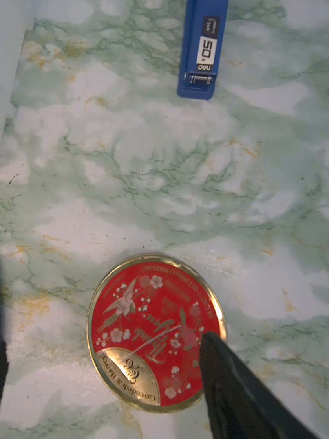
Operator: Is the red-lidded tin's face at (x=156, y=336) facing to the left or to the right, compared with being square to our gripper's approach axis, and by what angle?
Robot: to the left by 10°
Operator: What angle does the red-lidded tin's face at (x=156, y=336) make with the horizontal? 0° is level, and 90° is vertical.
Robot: 1°
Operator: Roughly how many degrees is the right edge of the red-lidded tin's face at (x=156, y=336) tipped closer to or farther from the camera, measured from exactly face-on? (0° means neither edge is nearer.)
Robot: farther from the camera by 5°
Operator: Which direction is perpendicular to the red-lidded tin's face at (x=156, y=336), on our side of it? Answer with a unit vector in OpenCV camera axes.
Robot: x=0.13, y=-0.06, z=-0.99
